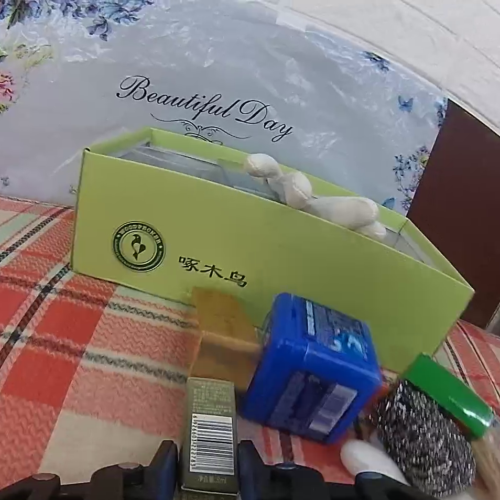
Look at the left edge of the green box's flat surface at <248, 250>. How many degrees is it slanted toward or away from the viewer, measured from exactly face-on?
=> 3 deg away from the viewer
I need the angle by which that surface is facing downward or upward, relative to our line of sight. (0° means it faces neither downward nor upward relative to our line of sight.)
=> 24 deg downward
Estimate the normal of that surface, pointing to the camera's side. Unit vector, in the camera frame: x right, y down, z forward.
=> [-0.04, 0.40, -0.92]
